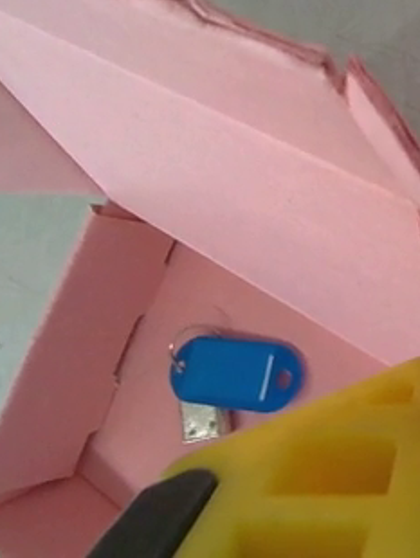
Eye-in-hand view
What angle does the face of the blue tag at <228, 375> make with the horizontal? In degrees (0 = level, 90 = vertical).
5°.

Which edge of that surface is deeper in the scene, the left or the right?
Left.

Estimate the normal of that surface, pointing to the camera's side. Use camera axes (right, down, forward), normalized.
(-0.58, -0.12, -0.81)

